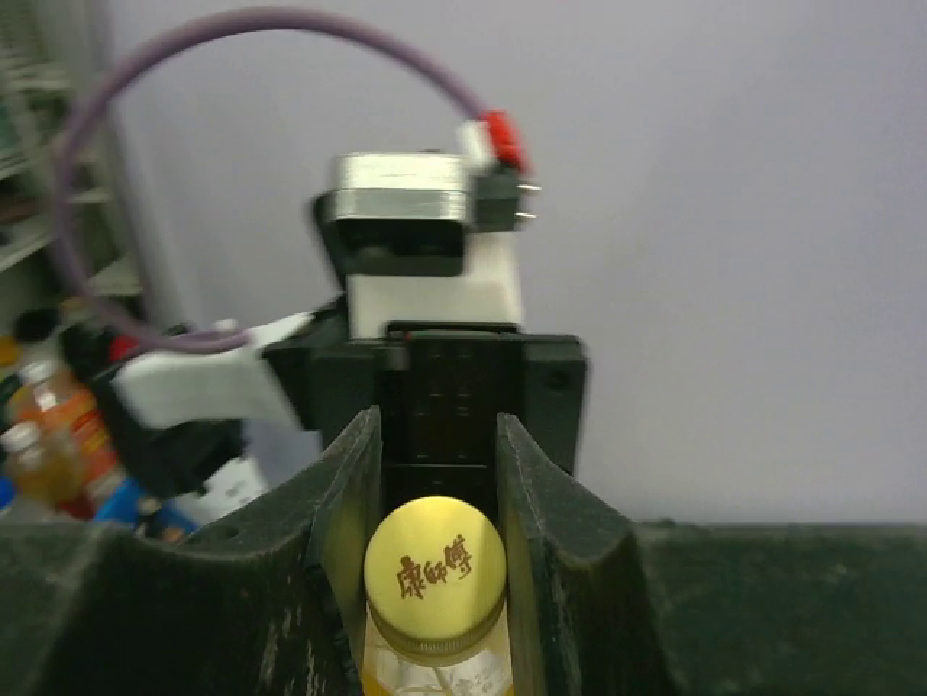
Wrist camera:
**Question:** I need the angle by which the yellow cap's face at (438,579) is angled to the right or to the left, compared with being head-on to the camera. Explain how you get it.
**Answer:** Normal (right, down, forward): x=0.06, y=-0.49, z=-0.87
Result: 1° to the right

